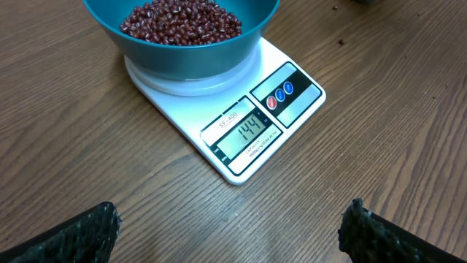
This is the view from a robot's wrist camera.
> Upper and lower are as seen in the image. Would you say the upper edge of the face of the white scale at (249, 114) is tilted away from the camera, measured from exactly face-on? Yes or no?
Yes.
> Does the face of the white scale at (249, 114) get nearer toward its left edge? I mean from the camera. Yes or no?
Yes.
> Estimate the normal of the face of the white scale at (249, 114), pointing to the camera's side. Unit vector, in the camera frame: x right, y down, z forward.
[0.15, -0.37, -0.92]
